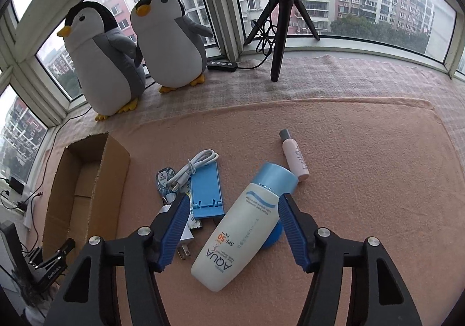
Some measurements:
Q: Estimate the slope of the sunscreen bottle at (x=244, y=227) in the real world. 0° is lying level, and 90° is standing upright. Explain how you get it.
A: Ends: lower (x=203, y=285); upper (x=280, y=165)
Axis, upper to lower (right, down, forward): x=-0.54, y=0.80, z=-0.27
Up: x=-0.19, y=-0.46, z=-0.87
Result: 2 degrees.
